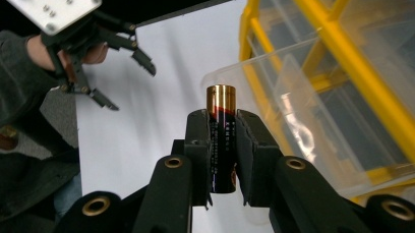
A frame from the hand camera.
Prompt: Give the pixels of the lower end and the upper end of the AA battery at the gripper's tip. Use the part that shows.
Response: (225,192) and (220,84)

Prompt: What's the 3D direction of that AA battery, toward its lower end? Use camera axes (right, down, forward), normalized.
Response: [0.03, 0.99, -0.17]

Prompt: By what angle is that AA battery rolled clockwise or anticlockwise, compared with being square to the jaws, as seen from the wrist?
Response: 2 deg anticlockwise

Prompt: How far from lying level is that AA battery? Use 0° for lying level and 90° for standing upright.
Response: 15 deg

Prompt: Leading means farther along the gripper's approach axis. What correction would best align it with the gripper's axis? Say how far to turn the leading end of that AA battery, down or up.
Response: Turn it 61 deg down

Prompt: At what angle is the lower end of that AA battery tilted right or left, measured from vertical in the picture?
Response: 2 deg right

